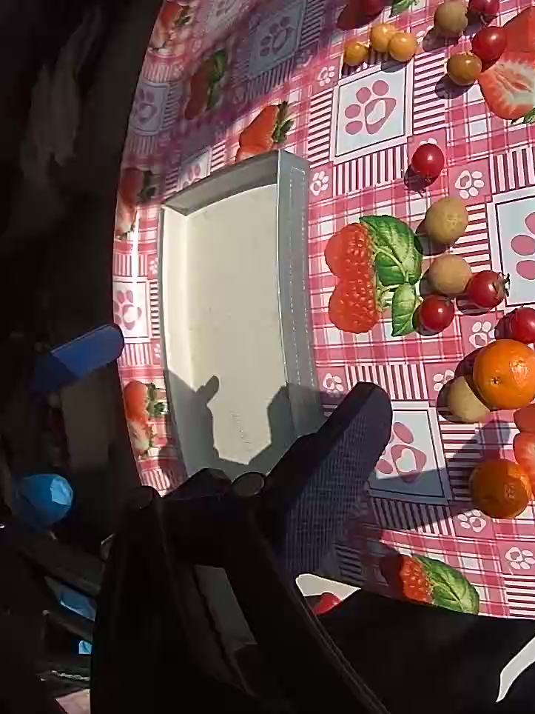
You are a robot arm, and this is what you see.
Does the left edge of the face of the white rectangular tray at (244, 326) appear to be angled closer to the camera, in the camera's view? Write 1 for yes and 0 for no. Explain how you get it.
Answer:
Normal (right, down, forward): [-0.77, 0.10, -0.63]
Result: 0
